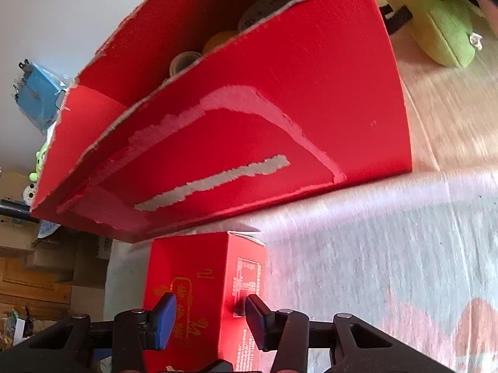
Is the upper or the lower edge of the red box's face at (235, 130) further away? lower
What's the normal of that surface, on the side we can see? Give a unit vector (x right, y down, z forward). [0.03, 0.90, -0.44]
